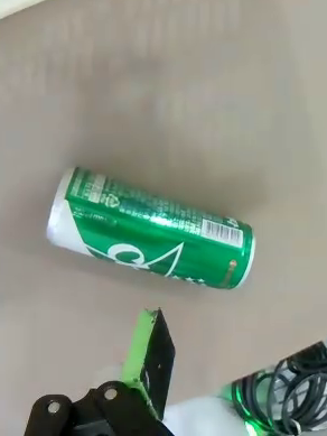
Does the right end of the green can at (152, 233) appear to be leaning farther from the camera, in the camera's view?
yes
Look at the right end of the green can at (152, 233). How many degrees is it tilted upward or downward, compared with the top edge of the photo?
19° down
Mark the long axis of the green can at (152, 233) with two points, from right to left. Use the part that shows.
(251, 264) and (55, 198)
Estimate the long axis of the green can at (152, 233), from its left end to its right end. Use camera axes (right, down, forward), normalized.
(0.93, 0.32, 0.18)
